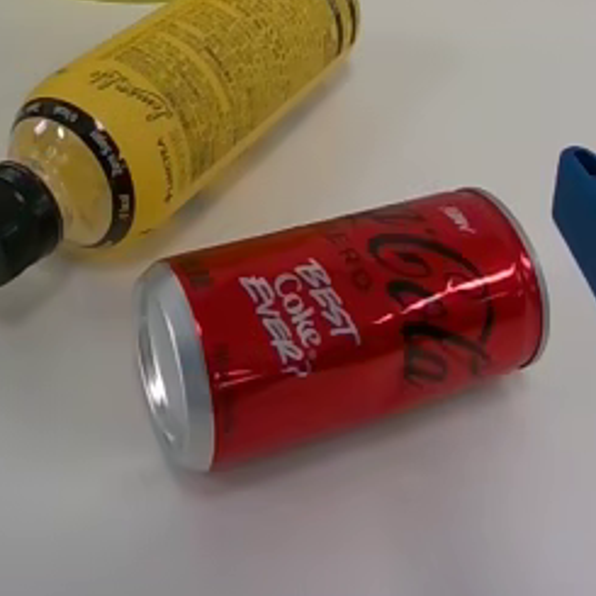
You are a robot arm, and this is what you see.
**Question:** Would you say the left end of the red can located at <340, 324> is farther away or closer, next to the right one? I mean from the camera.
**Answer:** closer

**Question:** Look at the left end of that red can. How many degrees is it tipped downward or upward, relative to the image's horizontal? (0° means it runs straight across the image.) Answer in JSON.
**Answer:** {"direction": "down", "degrees": 19}

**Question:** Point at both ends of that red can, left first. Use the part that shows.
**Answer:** <145, 392> and <534, 255>

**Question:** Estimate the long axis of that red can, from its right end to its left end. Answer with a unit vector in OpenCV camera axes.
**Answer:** (-0.89, 0.29, -0.36)

